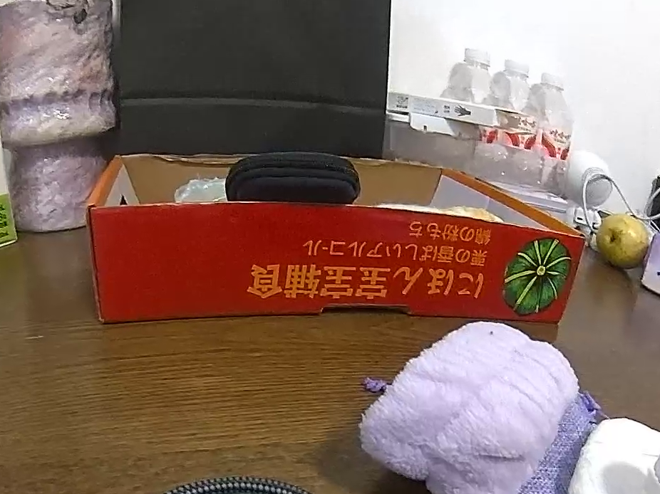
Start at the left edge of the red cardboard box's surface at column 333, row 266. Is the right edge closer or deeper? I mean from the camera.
deeper
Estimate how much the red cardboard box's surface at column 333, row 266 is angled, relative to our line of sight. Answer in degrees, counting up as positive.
-24
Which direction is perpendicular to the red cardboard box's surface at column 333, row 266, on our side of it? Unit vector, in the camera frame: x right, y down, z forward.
(0.27, 0.36, -0.89)
